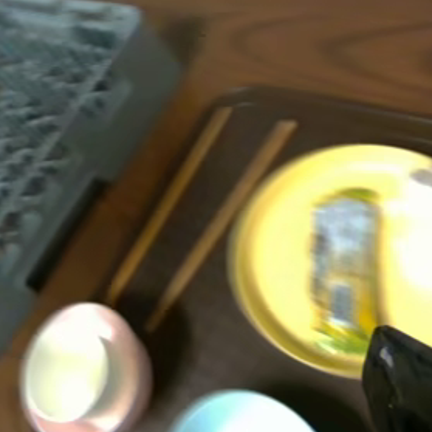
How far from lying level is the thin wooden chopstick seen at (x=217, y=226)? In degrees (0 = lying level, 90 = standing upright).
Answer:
0 degrees
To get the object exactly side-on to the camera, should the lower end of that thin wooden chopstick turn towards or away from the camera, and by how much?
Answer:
Turn it away from the camera by 8 degrees
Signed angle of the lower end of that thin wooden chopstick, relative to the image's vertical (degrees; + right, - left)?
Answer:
-34
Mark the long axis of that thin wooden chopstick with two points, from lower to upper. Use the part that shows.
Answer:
(x=146, y=329) and (x=290, y=119)
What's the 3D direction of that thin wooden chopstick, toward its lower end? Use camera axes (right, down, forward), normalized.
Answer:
[-0.55, 0.82, -0.14]
